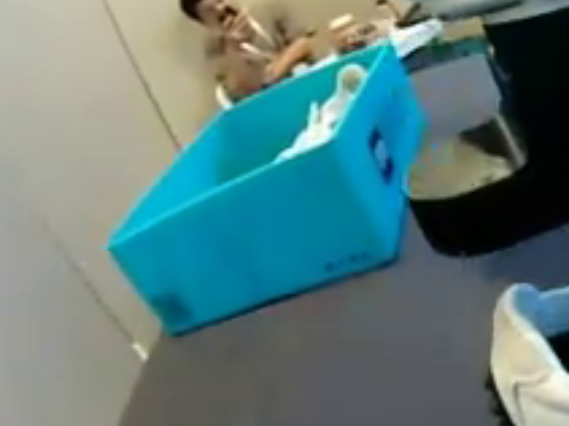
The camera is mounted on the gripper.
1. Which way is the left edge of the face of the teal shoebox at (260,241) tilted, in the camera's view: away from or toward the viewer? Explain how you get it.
Normal (right, down, forward): x=-0.24, y=0.53, z=-0.81
Result: Away.
